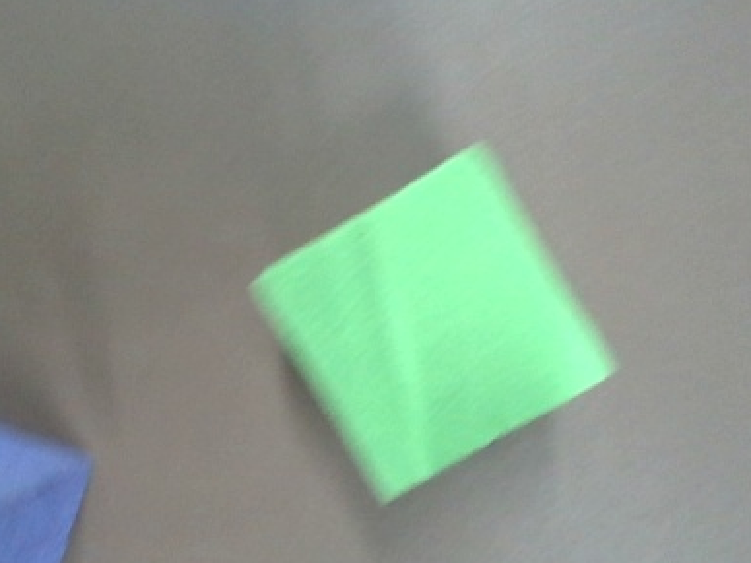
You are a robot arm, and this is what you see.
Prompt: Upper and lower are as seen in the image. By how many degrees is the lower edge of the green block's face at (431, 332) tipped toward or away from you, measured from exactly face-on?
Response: away by 4 deg

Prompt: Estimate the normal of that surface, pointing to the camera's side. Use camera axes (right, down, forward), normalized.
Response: (-0.05, 0.00, -1.00)

